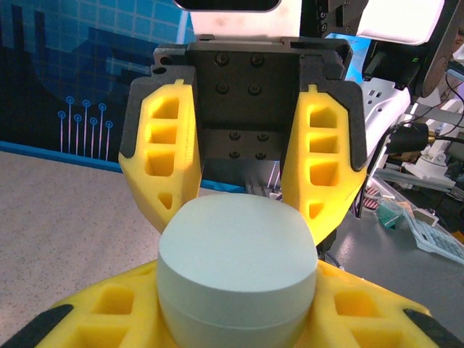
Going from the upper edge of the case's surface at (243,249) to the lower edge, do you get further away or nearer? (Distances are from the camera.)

nearer

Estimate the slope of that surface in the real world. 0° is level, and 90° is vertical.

10 deg

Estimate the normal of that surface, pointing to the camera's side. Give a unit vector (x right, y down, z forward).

x=0.07, y=-0.92, z=-0.38

